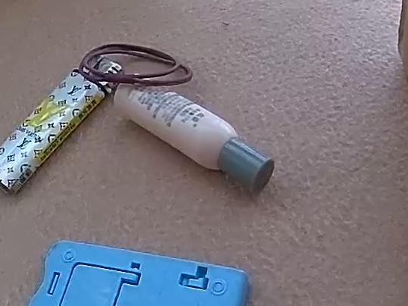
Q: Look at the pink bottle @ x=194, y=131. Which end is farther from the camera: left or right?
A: Left.
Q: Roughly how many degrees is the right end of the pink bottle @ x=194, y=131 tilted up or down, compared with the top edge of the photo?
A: 30 degrees down.
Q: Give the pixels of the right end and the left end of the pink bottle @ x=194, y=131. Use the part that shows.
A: x=269, y=178 and x=116, y=90
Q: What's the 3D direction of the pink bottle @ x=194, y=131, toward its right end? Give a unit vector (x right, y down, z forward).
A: [0.79, 0.47, -0.39]
